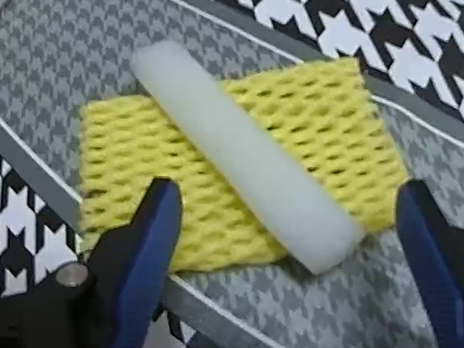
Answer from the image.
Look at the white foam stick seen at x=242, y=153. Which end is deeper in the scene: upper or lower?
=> the upper end
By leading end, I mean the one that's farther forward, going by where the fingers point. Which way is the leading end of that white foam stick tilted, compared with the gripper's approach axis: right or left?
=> left
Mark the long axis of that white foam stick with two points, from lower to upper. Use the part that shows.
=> x=345, y=257 and x=144, y=44
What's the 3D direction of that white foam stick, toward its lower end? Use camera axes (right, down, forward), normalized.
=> (0.60, 0.67, -0.45)
